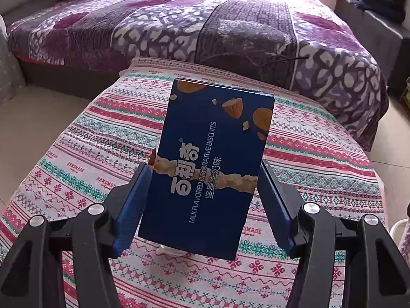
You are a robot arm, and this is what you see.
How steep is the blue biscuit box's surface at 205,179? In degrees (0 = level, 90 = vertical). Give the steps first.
Normal (right, down, forward): x=-0.09, y=0.02, z=-1.00
Up: x=0.01, y=-0.60, z=-0.80
Result: 38 degrees
